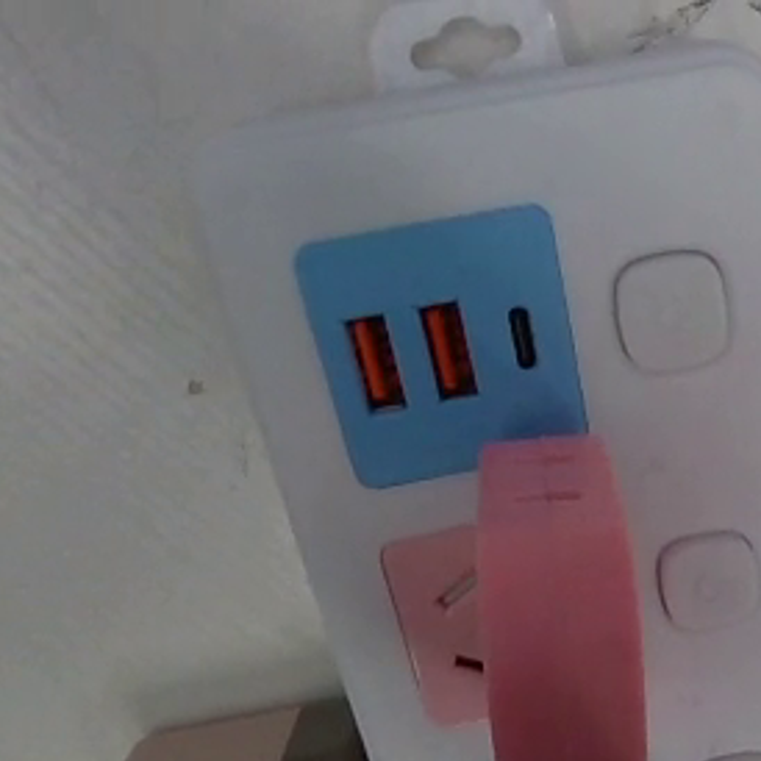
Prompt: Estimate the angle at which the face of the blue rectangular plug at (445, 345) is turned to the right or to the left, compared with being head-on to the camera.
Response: Left by 4°.

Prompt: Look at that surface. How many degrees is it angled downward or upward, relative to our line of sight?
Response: Down by 11°.

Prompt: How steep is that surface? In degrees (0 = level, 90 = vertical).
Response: 3°.

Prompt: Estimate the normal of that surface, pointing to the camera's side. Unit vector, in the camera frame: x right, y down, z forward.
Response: [-0.12, 0.22, -0.97]

